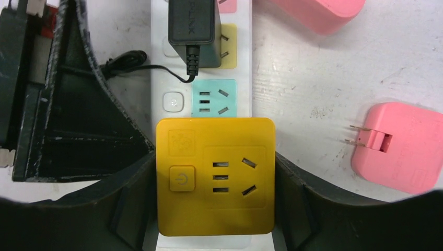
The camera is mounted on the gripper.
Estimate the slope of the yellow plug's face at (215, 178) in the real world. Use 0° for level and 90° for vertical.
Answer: 10°.
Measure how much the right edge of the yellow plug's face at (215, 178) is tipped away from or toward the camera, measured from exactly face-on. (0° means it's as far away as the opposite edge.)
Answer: Toward the camera by 1°.
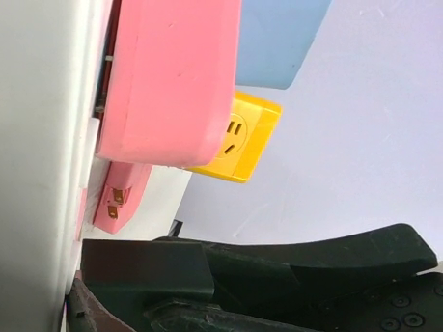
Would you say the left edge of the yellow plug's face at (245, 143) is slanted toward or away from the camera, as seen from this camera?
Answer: Toward the camera.
